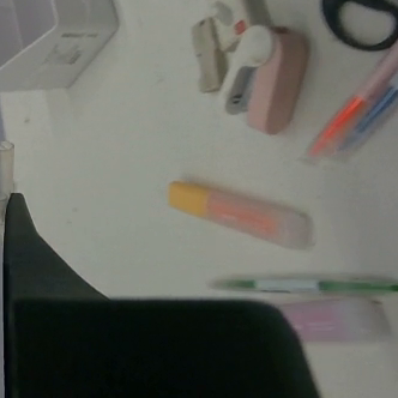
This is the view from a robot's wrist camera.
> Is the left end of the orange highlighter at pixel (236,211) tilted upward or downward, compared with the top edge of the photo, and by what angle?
18 degrees upward
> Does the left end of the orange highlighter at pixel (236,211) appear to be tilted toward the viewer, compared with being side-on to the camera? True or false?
false
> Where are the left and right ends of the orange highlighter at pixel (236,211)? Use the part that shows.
(167,188) and (313,236)
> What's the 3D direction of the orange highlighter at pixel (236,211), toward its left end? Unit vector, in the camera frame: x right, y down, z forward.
[-0.71, -0.23, 0.67]
